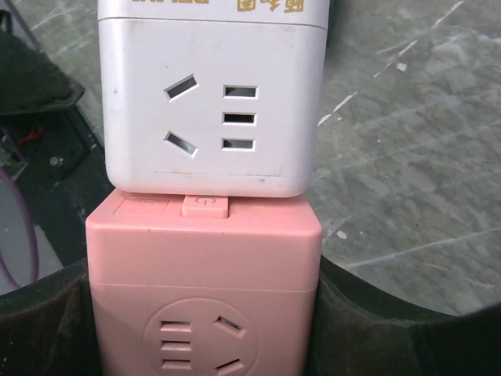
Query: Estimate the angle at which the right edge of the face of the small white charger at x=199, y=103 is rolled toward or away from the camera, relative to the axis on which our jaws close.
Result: away from the camera by 1°
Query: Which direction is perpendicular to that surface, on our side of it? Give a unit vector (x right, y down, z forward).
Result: x=0.09, y=0.25, z=-0.97
